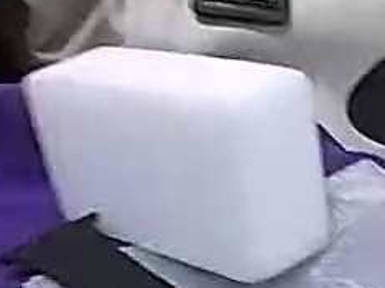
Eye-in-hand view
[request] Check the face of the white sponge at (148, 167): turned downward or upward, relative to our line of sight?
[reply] Downward
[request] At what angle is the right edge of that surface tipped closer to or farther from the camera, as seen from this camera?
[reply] Closer to the camera by 48°
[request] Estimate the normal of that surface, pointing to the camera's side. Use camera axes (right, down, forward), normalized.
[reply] x=-0.69, y=0.23, z=-0.68
